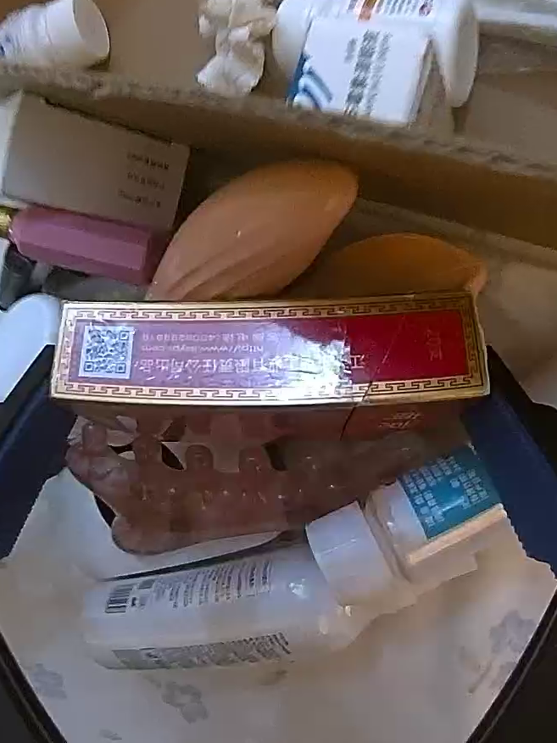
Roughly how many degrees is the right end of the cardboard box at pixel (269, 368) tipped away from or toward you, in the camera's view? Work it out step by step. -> Ends: right (486, 364); left (52, 352)
Axis, left to right (right, down, forward): [1.00, 0.03, -0.01]
Result: toward by 2°
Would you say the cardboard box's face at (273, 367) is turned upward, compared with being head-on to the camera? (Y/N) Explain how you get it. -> Normal (right, down, forward): [-0.03, -0.21, -0.98]
Result: Y
